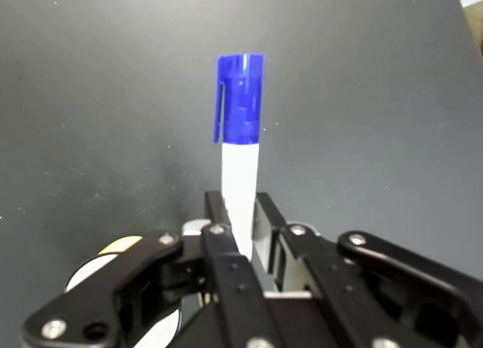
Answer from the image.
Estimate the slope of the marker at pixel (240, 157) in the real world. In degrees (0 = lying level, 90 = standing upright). 10°.
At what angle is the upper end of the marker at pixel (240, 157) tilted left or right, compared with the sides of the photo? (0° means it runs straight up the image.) 0°.
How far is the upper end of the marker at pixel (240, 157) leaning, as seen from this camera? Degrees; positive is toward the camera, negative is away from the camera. 11
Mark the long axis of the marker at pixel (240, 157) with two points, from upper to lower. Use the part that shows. (241, 53) and (240, 258)
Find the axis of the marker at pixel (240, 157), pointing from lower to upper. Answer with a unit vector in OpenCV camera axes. (0.00, -0.97, -0.22)
